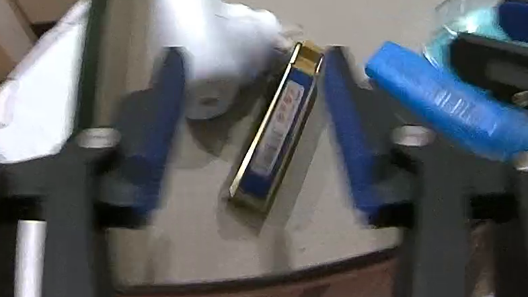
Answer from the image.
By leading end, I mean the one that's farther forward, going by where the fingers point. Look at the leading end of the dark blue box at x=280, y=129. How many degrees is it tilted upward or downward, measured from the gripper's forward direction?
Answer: up by 29 deg
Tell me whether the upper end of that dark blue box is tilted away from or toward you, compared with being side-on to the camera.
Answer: away
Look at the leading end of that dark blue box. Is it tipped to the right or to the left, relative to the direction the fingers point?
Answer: right
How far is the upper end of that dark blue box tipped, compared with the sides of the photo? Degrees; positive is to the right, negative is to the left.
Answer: 23
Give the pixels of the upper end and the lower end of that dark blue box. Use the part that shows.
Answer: x=313, y=45 and x=243, y=211
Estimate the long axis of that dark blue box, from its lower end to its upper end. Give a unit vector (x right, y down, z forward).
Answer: (0.37, -0.88, 0.31)
